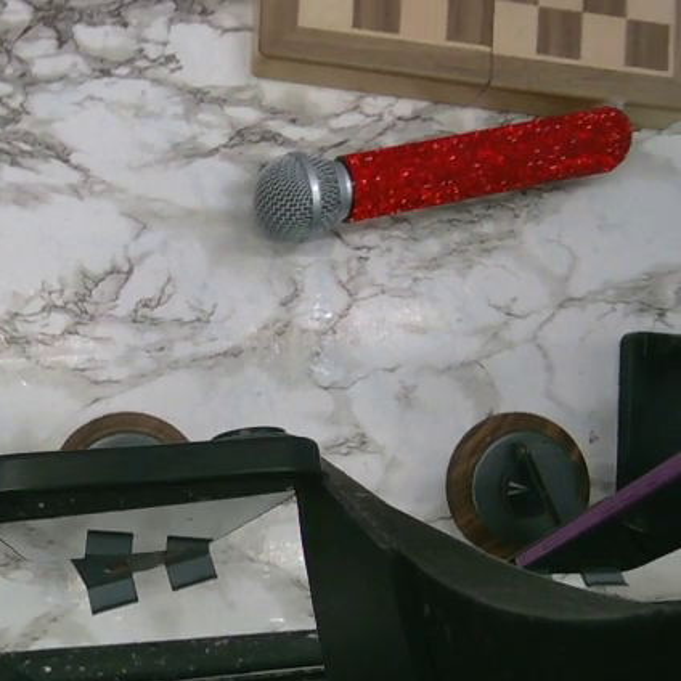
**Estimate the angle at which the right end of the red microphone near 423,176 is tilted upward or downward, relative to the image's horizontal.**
11 deg upward

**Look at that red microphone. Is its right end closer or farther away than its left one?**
Farther away

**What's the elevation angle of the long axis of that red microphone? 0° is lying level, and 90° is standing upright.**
4 deg

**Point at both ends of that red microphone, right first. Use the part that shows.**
631,135 and 255,208

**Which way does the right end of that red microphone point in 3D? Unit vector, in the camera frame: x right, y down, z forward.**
[0.88, -0.21, 0.43]

